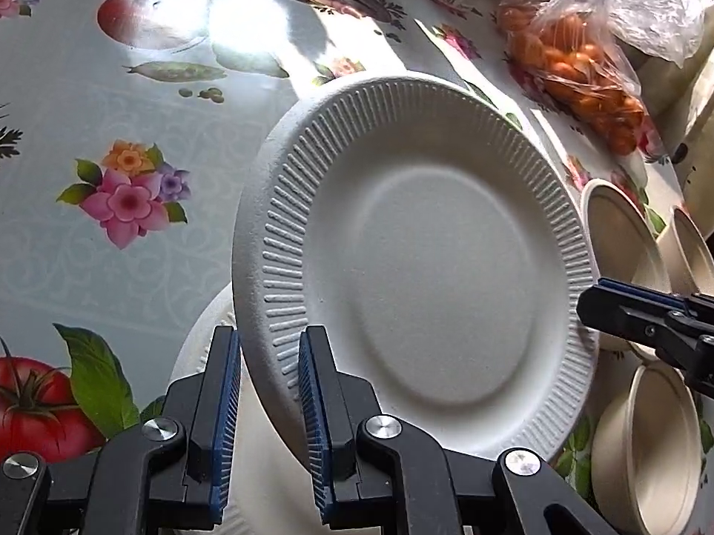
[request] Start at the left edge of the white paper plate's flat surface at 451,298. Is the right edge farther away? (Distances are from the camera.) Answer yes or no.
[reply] Yes
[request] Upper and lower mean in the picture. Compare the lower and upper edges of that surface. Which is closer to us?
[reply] Lower
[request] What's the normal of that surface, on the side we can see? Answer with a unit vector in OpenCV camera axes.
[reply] [0.46, -0.27, -0.85]
